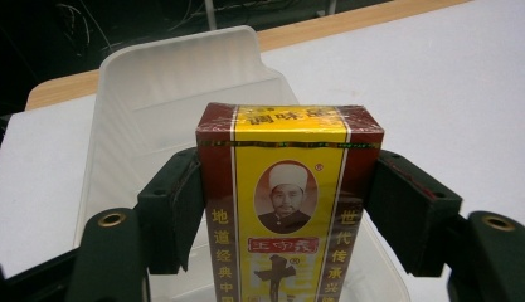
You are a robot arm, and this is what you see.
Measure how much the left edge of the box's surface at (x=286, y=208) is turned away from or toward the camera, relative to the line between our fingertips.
0°

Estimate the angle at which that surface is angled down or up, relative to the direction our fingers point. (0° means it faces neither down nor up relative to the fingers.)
6° down

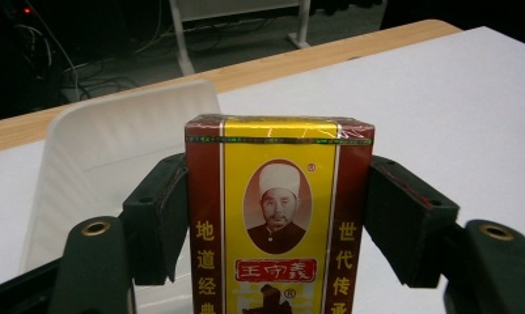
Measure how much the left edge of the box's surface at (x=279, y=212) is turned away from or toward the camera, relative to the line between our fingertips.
0°

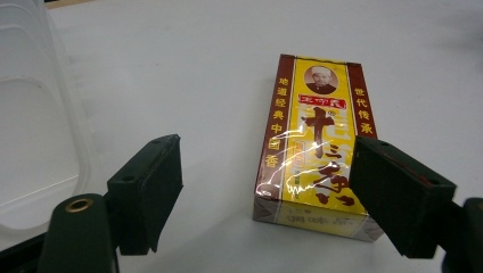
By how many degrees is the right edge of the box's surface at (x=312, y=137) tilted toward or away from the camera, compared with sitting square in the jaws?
1° away

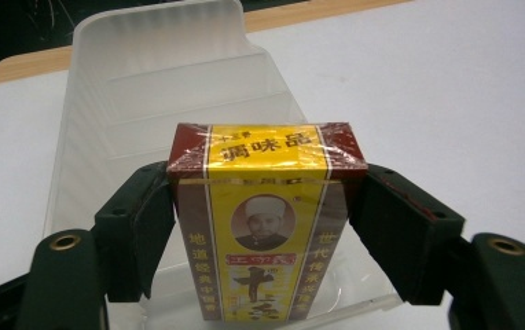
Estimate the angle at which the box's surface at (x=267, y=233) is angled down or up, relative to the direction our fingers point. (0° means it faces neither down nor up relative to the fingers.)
20° down

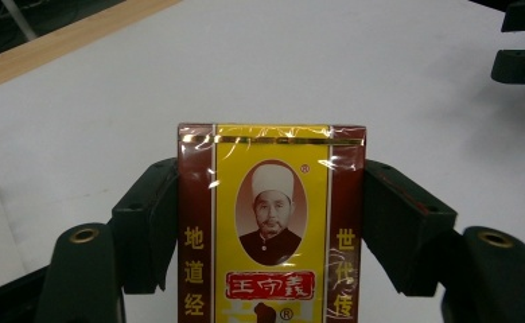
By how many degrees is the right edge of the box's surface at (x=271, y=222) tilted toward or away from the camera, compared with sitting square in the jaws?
1° away

